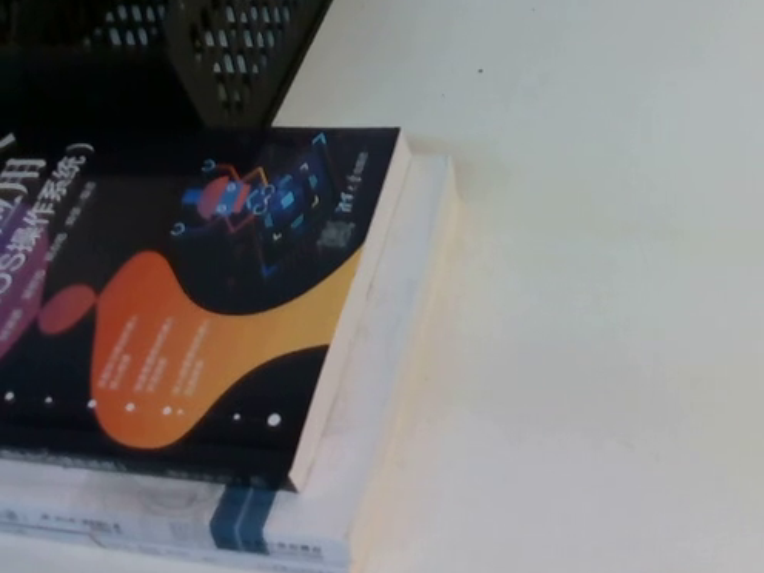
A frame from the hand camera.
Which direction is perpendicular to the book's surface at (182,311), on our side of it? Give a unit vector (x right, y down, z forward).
(-0.22, -0.58, -0.78)
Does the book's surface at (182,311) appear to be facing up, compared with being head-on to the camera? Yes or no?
Yes.
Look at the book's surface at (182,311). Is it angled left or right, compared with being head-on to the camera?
Left.
